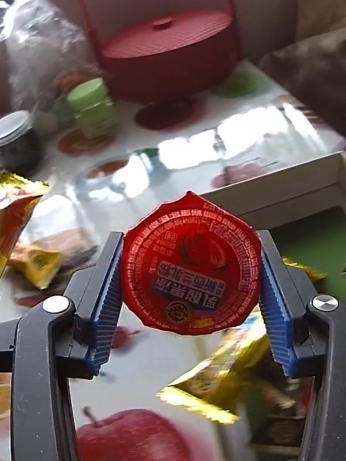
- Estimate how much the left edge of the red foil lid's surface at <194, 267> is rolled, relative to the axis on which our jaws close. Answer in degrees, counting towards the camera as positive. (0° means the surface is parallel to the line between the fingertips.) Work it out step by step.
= Normal (right, down, forward): (-0.09, -0.01, -1.00)
Line between the fingertips: (1.00, 0.01, -0.04)
Result: -3
